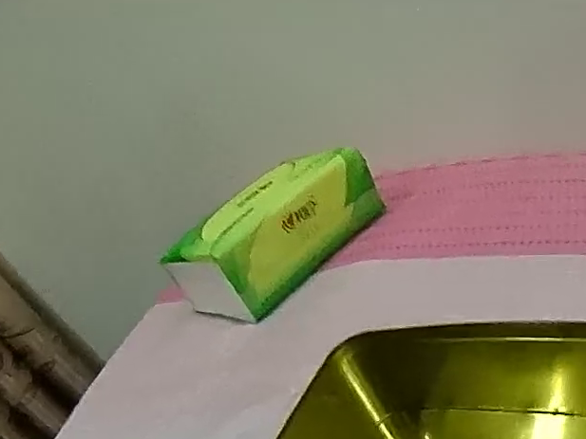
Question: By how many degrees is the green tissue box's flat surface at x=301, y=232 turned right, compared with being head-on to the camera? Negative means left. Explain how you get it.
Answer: Normal (right, down, forward): (0.54, -0.04, -0.84)
Result: 33

